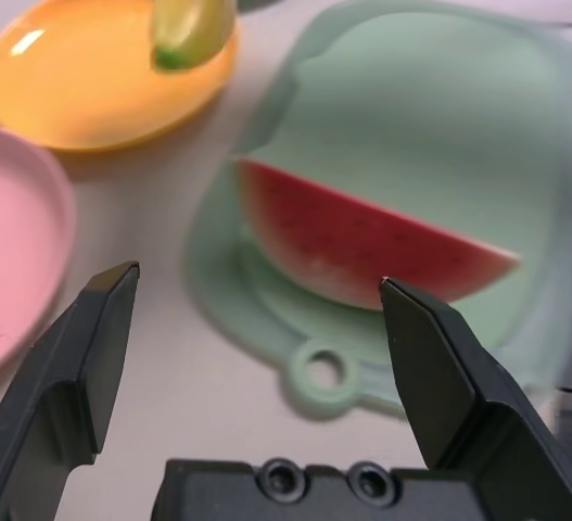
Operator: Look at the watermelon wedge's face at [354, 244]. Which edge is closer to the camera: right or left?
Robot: Right
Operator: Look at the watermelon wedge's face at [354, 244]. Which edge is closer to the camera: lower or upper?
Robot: Upper
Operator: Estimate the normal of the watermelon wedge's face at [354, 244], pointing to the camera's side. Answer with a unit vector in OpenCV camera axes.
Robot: x=-0.33, y=0.57, z=-0.75
